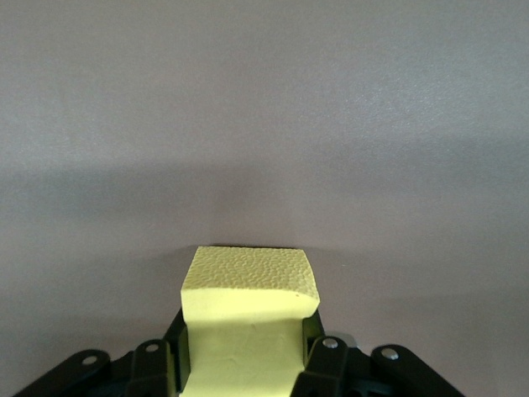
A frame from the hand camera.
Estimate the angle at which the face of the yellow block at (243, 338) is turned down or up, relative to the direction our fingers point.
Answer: Down by 4°
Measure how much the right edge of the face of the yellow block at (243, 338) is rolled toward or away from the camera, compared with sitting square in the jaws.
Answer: Away from the camera by 3°
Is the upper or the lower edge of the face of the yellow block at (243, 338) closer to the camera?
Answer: The upper edge
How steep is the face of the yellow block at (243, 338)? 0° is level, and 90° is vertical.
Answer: 4°
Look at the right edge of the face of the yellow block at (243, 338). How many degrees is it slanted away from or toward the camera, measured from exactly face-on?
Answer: 0°
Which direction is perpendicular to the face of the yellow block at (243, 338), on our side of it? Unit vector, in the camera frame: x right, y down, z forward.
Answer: [0.05, 0.19, -0.98]
